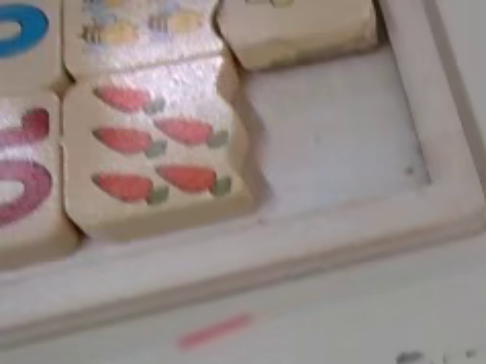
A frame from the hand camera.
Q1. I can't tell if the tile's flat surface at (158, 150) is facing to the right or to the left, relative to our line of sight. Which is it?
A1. Left.

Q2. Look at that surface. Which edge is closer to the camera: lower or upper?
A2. Lower.

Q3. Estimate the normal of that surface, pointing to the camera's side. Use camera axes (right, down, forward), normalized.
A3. x=-0.34, y=-0.69, z=-0.64

